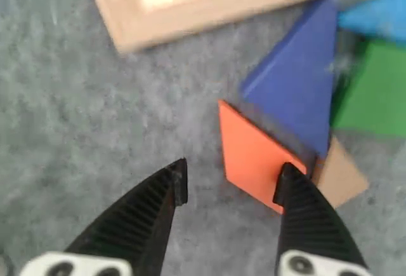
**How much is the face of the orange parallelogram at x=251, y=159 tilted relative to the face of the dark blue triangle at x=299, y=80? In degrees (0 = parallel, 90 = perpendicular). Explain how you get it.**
Normal (right, down, forward): [0.05, 0.47, -0.88]
Other normal: [0.07, 0.49, -0.87]
Result: 2°

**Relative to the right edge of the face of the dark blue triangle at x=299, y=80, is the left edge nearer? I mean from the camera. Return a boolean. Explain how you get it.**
Normal (right, down, forward): [0.07, 0.49, -0.87]
Result: true

